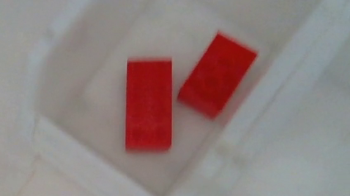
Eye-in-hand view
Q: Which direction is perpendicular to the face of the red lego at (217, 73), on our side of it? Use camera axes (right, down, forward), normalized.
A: x=0.07, y=-0.34, z=-0.94
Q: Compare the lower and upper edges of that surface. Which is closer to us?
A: The lower edge
